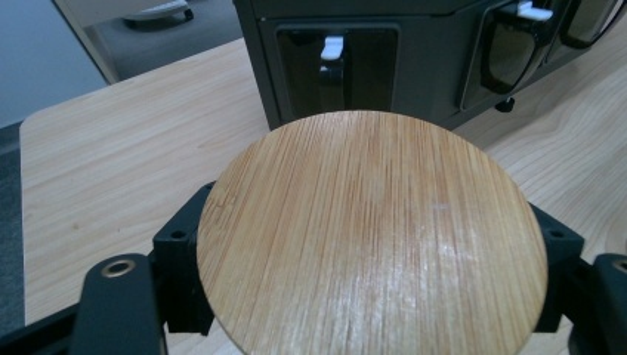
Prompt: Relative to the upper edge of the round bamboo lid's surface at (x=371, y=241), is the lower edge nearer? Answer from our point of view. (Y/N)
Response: Y

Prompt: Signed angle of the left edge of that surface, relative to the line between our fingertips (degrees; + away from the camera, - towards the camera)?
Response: 2

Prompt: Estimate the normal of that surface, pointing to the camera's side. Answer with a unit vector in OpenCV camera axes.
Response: [-0.04, -0.66, -0.75]

